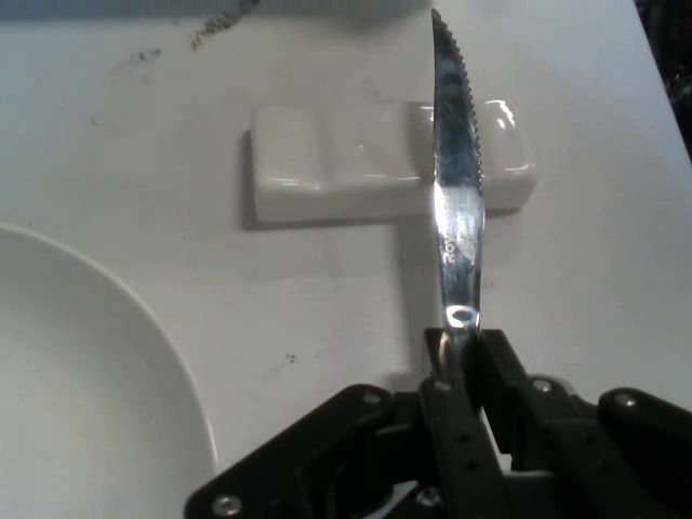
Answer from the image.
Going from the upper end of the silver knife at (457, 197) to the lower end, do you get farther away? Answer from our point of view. no
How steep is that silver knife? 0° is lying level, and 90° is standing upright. 6 degrees
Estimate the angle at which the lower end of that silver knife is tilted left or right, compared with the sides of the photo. 3 degrees right
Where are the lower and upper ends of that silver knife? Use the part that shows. (466, 376) and (449, 8)
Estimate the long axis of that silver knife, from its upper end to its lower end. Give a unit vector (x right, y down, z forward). (-0.01, 0.95, -0.30)
